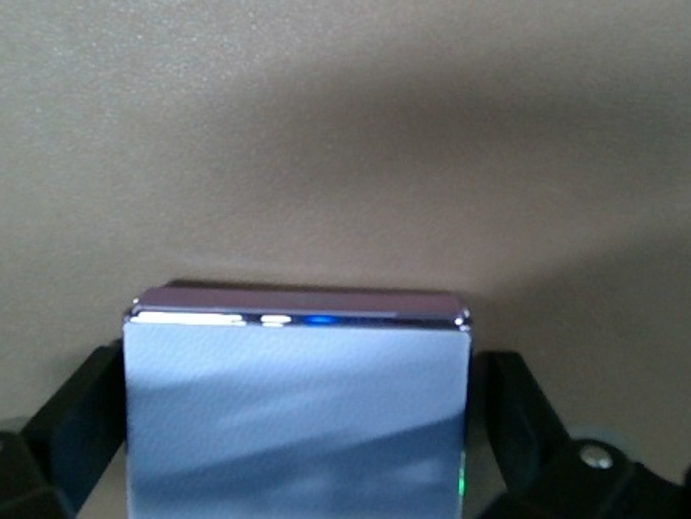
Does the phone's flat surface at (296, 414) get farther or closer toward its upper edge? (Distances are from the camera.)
closer
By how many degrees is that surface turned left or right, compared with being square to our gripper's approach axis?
left by 1°
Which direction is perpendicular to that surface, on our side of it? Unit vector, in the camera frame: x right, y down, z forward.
x=-0.02, y=0.28, z=-0.96
